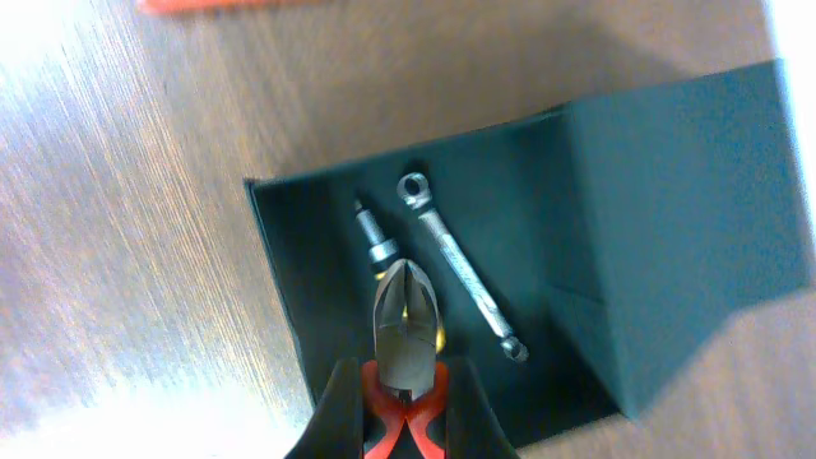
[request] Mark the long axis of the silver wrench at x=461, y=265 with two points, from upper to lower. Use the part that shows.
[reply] x=403, y=176 and x=522, y=361
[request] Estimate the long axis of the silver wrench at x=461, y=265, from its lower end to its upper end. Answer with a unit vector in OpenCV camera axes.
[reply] x=-0.54, y=-0.83, z=-0.15
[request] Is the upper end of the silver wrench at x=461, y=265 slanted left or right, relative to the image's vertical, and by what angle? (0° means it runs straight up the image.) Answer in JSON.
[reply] {"direction": "left", "degrees": 33}
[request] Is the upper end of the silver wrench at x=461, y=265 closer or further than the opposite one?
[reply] closer
